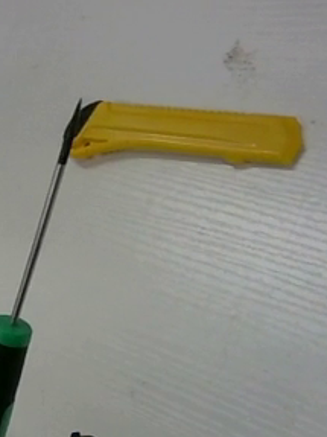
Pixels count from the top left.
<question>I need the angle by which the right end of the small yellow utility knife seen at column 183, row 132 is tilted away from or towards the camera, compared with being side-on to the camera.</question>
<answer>25° towards</answer>
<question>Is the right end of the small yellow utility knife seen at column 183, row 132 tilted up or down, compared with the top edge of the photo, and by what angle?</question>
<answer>5° down</answer>
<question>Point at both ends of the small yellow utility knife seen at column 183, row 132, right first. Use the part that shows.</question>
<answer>column 303, row 143 and column 74, row 121</answer>
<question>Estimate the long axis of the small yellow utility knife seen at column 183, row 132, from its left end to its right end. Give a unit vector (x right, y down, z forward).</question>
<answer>x=0.89, y=0.20, z=-0.41</answer>
